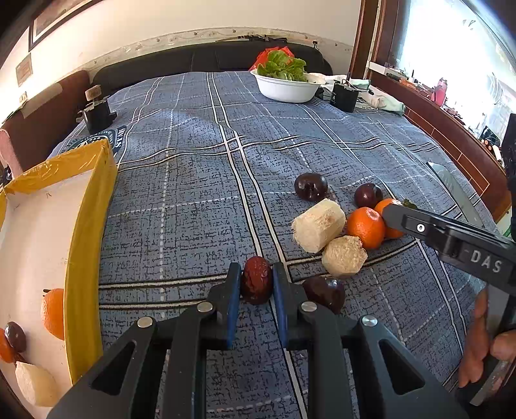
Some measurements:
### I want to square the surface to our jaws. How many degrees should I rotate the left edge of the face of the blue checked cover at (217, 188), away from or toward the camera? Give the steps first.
Normal (right, down, forward): (0.06, -0.63, -0.77)
Line between the fingertips: (1.00, 0.01, 0.02)
Result: turn it away from the camera by 2 degrees

